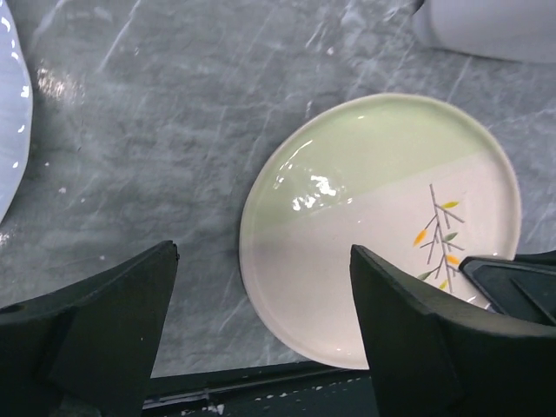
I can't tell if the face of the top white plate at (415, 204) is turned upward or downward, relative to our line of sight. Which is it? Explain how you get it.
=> Normal (right, down, forward): (0.10, 0.20, -0.98)
Result: Down
